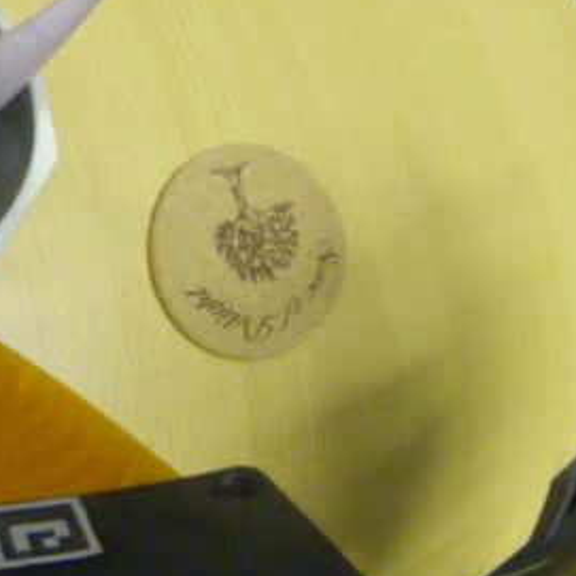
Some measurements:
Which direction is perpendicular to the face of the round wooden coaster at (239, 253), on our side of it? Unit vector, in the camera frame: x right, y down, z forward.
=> [0.64, -0.12, -0.76]
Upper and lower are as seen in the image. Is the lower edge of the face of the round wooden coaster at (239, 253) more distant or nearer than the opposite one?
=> Nearer
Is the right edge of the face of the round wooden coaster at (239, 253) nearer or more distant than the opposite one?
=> More distant
